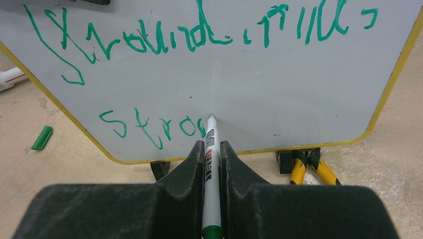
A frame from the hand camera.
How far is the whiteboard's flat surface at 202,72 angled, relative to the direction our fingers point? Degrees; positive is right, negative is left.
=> -5
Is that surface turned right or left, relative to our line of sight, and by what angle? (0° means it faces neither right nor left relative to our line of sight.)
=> 8° left
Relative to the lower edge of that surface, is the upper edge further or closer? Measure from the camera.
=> Closer
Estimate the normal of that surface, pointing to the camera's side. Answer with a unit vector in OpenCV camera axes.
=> [-0.09, 0.69, -0.72]
